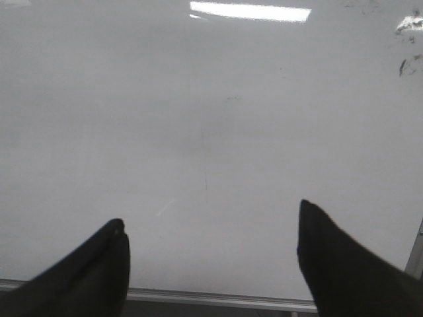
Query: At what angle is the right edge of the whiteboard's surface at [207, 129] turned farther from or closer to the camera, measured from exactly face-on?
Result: closer by 2°
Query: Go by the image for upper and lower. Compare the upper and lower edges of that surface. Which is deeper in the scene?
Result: lower
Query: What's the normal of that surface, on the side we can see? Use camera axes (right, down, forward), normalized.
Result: (-0.03, 0.39, -0.92)
